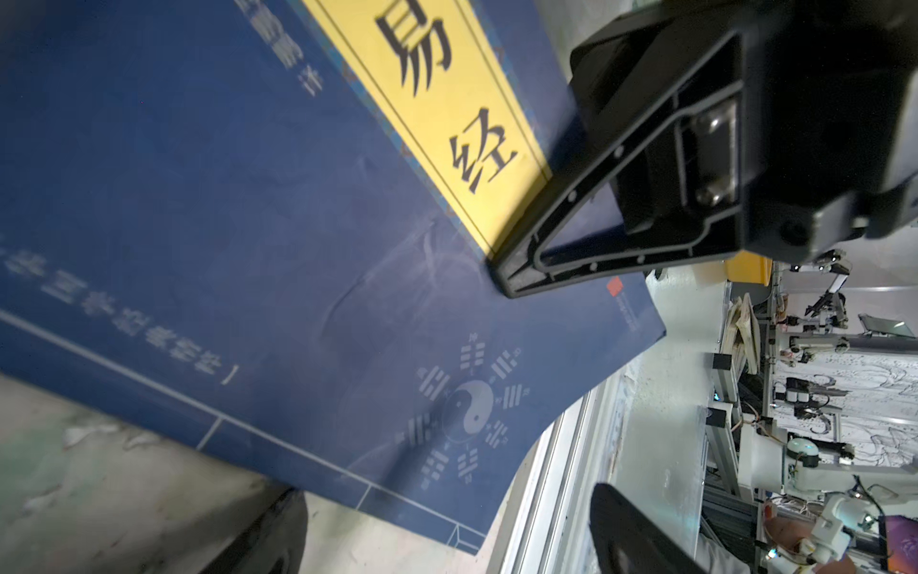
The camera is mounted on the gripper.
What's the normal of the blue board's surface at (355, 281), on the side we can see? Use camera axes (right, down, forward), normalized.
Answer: [0.48, 0.25, -0.84]
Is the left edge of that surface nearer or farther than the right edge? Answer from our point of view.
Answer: nearer
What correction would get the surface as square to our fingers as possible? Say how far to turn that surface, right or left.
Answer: turn it 26 deg left
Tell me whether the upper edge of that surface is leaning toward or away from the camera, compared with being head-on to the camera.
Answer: toward
